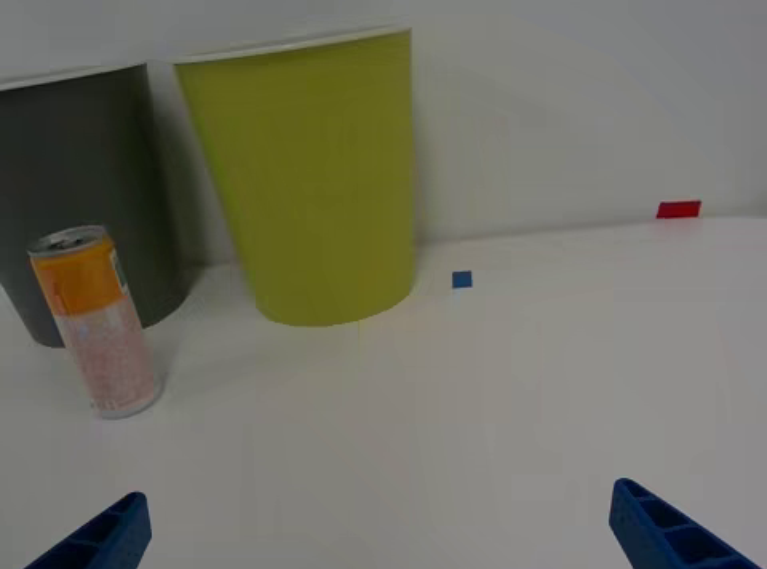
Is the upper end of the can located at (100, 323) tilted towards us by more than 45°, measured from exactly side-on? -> no
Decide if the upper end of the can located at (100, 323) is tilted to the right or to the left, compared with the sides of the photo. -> left
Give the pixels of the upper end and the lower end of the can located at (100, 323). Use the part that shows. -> (65, 230) and (134, 413)
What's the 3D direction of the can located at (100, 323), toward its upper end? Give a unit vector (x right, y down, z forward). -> x=-0.13, y=-0.91, z=-0.40
